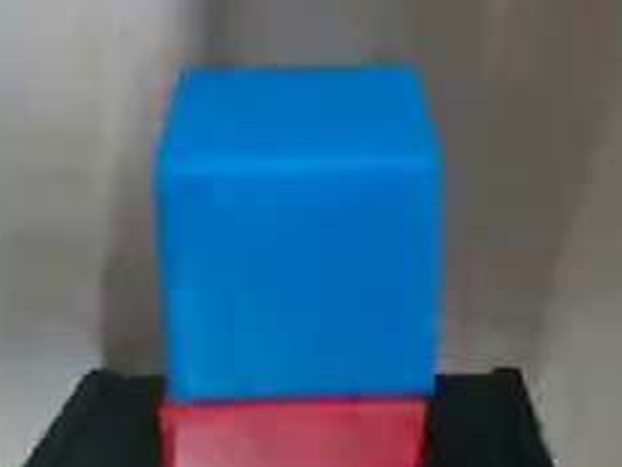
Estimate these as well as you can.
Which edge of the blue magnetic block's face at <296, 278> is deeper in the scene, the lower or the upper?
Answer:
the lower edge
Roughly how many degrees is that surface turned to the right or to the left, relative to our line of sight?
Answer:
0 degrees
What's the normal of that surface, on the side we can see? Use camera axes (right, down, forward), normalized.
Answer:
(0.02, 0.41, -0.91)
